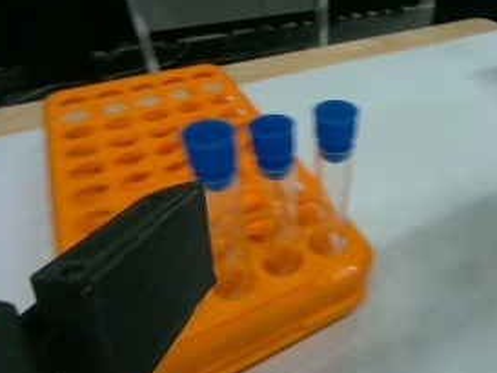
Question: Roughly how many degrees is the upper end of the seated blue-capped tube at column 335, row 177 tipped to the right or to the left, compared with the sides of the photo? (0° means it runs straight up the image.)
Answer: Right by 2 degrees.

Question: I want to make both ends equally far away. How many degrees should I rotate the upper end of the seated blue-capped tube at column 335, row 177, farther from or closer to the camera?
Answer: Turn it farther from the camera by 46 degrees.

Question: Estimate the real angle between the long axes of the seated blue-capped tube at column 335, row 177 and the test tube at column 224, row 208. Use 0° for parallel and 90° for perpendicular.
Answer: 3 degrees.

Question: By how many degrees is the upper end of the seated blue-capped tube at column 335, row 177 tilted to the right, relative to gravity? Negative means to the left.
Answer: 1

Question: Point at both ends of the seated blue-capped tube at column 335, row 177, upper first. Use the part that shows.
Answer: column 337, row 100 and column 333, row 254

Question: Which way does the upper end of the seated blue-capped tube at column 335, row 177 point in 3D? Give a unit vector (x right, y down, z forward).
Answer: [-0.13, -0.71, -0.70]

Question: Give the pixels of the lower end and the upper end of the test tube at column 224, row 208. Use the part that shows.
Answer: column 242, row 296 and column 206, row 120

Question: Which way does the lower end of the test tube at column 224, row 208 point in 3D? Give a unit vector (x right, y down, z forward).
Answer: [0.08, 0.68, 0.73]

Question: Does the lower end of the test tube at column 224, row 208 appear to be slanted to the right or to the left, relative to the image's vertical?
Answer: Right.

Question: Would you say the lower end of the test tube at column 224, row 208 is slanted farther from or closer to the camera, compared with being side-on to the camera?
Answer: Farther.

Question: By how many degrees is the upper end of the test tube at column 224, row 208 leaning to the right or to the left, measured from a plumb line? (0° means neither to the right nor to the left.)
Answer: Right by 1 degree.

